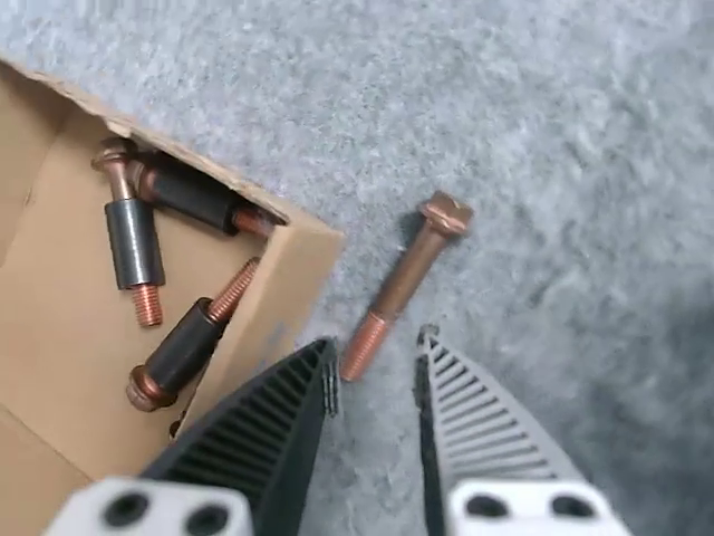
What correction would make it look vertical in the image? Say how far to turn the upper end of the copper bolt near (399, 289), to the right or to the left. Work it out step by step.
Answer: Ends: upper (457, 199); lower (342, 378)
Result: Turn it 33 degrees left
